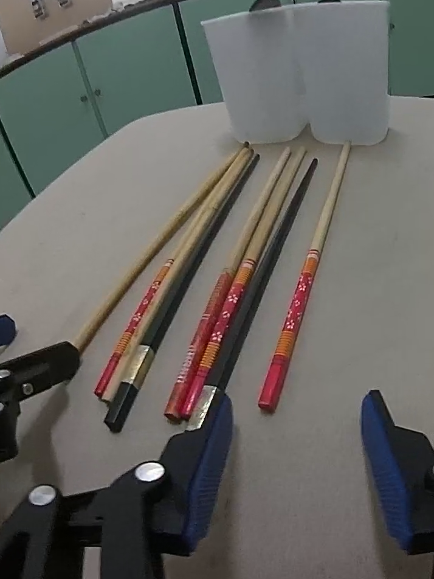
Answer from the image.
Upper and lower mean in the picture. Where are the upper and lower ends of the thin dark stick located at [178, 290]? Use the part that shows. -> [258, 155] and [111, 431]
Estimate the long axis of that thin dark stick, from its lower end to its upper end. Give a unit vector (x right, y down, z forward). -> [0.31, -0.68, 0.66]
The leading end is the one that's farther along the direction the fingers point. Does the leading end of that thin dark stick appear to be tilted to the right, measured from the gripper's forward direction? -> Yes.
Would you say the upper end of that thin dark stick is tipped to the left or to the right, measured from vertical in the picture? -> Right.
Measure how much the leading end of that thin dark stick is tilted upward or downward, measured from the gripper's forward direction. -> 31 degrees up.
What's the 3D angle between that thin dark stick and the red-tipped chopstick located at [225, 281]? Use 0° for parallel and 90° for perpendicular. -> 1 degree.
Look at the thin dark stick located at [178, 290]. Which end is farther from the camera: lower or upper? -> Upper.
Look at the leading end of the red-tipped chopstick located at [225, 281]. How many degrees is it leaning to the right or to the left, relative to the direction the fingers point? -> 12 degrees right.
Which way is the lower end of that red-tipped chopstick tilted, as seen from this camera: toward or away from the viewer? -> Toward.
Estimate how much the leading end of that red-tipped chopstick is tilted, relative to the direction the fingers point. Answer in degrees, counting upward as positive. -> 32
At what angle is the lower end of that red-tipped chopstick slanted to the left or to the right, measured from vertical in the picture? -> 24 degrees left.
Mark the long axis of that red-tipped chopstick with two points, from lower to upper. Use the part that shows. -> [169, 418] and [289, 148]
